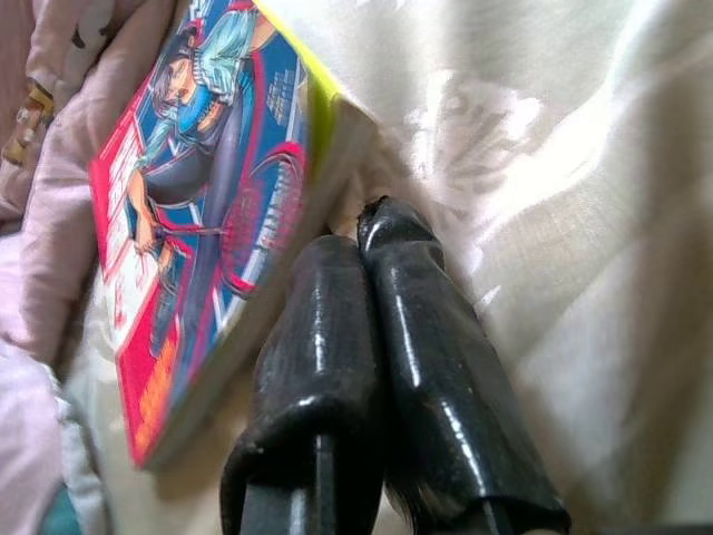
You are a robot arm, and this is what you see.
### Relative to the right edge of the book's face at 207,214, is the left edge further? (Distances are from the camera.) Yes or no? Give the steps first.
Normal (right, down, forward): [-0.71, -0.19, -0.68]
Result: Yes.

